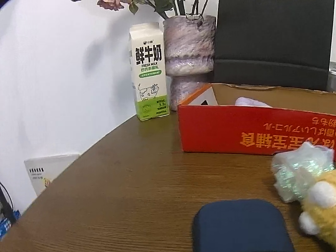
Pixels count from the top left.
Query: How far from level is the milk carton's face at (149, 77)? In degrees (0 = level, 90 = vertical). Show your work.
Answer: Normal (right, down, forward): (0.26, 0.24, -0.94)
Up: (-0.12, -0.95, -0.29)
Result: 89°
